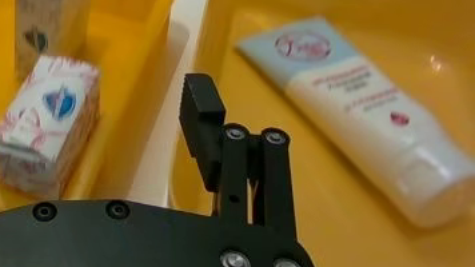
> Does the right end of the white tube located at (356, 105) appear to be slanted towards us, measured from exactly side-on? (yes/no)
Yes
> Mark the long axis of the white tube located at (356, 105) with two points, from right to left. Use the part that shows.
(465, 212) and (267, 17)
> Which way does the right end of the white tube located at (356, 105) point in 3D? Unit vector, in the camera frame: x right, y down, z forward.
(0.44, 0.68, -0.58)
